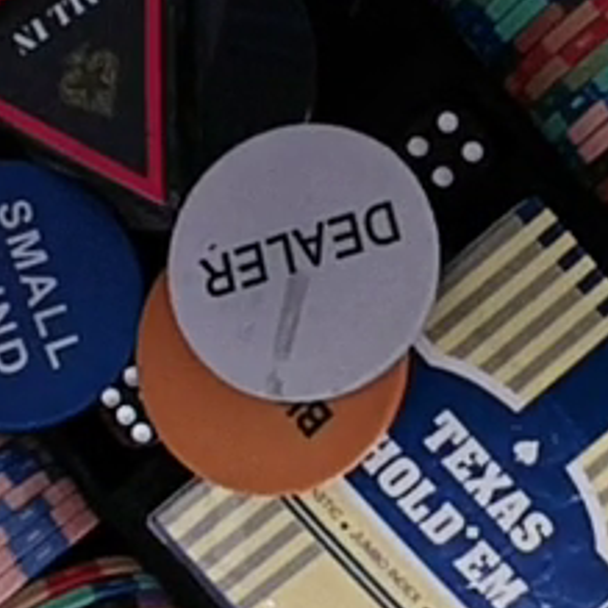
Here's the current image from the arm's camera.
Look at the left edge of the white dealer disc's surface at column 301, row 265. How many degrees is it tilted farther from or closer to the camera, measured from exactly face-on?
farther by 17°
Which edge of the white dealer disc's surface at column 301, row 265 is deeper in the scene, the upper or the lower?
upper
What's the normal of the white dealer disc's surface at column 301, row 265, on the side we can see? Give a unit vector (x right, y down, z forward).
x=-0.28, y=-0.18, z=-0.94
